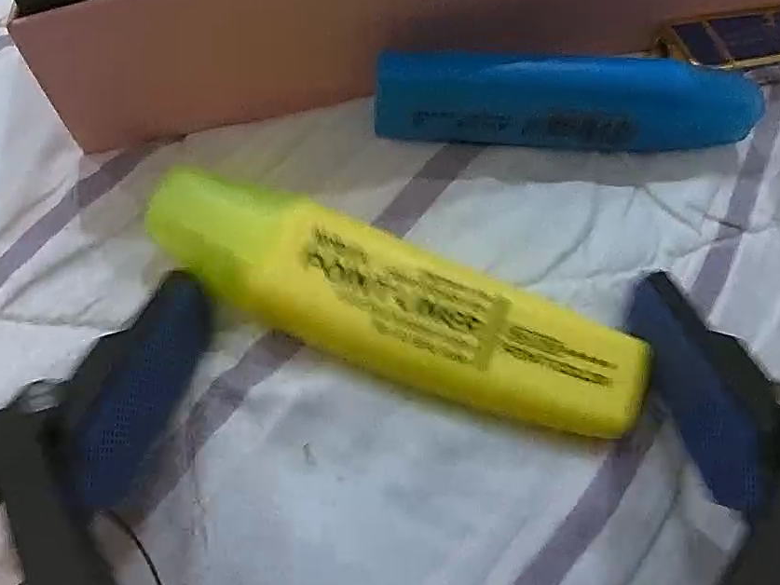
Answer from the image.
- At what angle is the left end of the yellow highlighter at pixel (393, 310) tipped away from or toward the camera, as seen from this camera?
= away by 2°
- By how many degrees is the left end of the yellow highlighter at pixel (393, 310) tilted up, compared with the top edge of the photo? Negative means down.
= 22
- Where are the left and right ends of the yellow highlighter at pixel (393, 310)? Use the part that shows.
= (150, 196) and (646, 397)
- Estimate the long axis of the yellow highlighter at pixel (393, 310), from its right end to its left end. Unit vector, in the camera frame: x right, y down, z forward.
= [-0.92, -0.38, 0.05]
